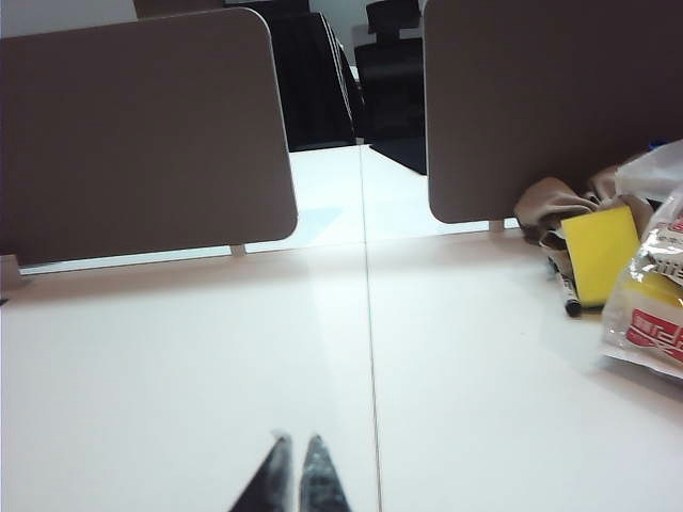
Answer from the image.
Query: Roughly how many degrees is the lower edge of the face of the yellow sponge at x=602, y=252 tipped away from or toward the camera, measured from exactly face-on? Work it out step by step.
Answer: Normal (right, down, forward): [-0.52, -0.36, -0.77]
Result: 21° toward
